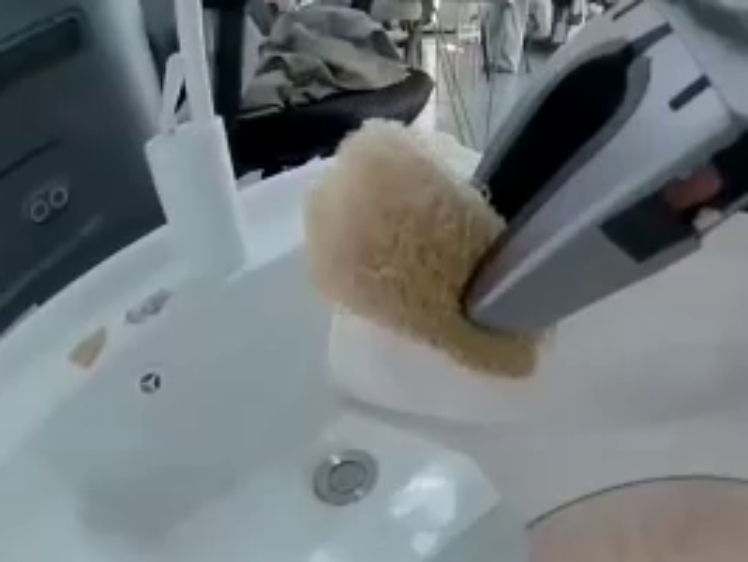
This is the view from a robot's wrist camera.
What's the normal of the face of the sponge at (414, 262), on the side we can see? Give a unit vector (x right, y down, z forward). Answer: (0.35, 0.11, -0.93)
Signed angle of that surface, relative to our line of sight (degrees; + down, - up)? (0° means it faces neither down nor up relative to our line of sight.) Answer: 6
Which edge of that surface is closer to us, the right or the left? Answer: the left edge
